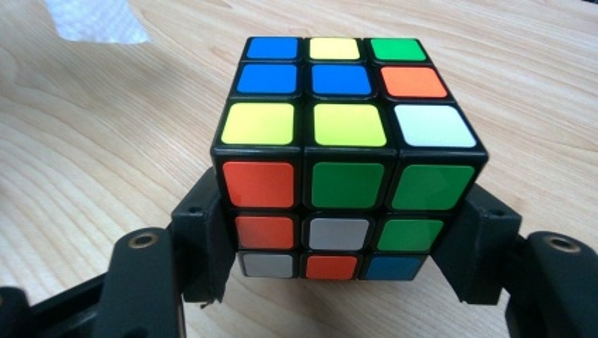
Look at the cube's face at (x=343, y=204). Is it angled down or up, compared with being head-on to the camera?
down
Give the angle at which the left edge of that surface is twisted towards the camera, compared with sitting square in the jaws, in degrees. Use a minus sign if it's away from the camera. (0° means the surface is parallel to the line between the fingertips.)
-1
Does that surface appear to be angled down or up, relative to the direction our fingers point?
down
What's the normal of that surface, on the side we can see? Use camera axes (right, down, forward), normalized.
[-0.01, 0.69, -0.72]
